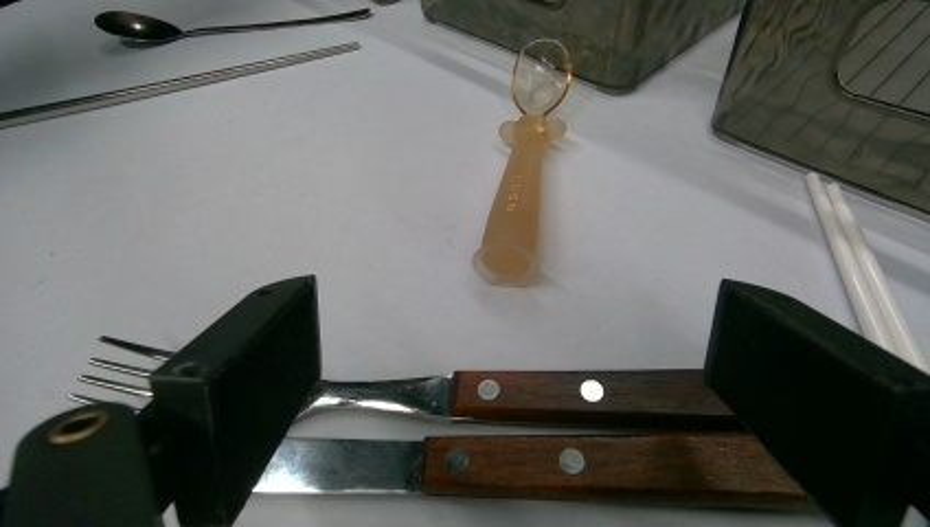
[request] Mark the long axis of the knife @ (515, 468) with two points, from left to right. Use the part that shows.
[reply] (257, 462) and (801, 472)
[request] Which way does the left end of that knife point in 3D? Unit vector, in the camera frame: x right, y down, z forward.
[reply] (-0.98, 0.06, 0.17)
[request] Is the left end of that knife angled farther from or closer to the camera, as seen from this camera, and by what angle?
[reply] 6° farther from the camera
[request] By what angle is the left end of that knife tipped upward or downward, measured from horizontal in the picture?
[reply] 1° upward
